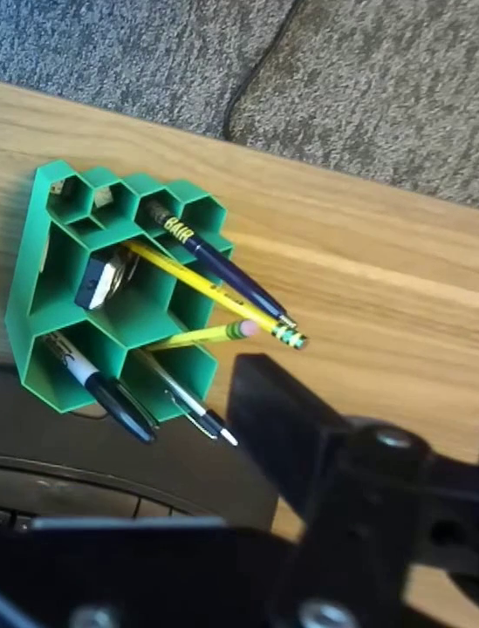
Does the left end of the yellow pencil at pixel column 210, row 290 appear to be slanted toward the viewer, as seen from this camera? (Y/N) N
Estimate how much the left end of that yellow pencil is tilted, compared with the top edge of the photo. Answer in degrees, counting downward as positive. -30
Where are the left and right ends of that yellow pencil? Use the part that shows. column 125, row 240 and column 305, row 345
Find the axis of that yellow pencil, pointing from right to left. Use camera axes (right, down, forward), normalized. [-0.76, -0.50, 0.41]
